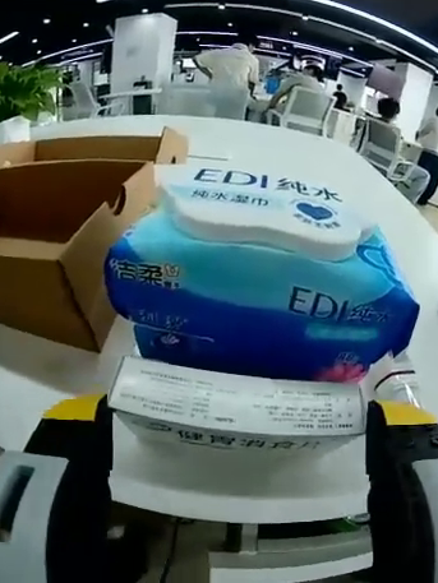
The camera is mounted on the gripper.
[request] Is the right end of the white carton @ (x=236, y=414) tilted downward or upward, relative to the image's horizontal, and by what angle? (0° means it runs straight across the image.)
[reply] down by 5 deg
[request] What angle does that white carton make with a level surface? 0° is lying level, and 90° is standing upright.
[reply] 2 deg
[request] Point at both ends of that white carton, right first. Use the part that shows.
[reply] (x=365, y=415) and (x=109, y=392)
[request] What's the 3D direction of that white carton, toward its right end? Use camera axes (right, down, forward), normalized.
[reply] [0.99, 0.11, -0.05]
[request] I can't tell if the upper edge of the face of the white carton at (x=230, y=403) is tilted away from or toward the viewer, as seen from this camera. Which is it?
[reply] away
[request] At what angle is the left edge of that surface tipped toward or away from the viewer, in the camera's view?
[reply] toward by 6 deg
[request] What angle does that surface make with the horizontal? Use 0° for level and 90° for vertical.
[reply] 1 deg
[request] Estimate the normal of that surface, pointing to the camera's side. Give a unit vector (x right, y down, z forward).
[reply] [0.07, -0.68, -0.73]
